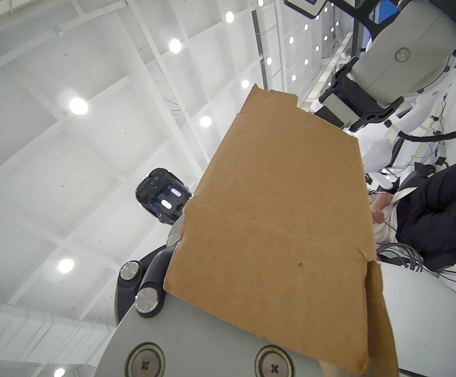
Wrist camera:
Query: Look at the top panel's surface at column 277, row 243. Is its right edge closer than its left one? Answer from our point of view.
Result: No.
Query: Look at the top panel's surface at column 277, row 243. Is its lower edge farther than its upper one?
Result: No.
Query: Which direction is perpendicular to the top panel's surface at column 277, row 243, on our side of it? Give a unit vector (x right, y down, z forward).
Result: x=0.09, y=-0.56, z=-0.83
